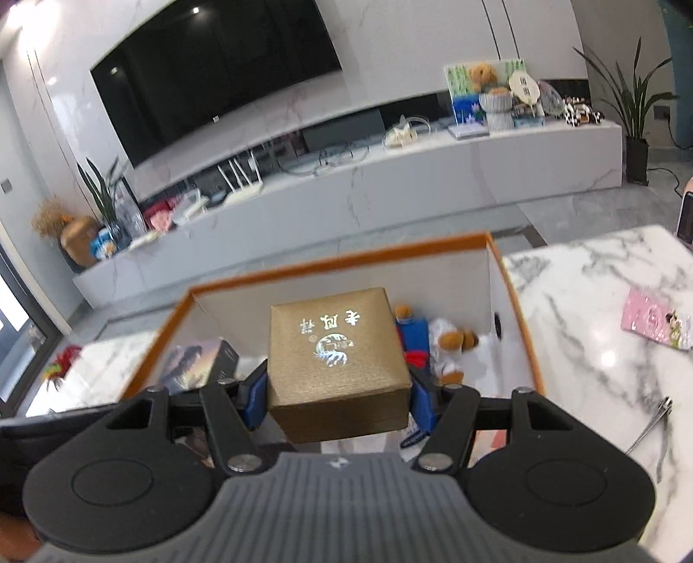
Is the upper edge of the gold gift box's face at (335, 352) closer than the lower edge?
no
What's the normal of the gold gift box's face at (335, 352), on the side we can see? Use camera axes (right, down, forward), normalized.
(-0.12, -0.72, -0.69)
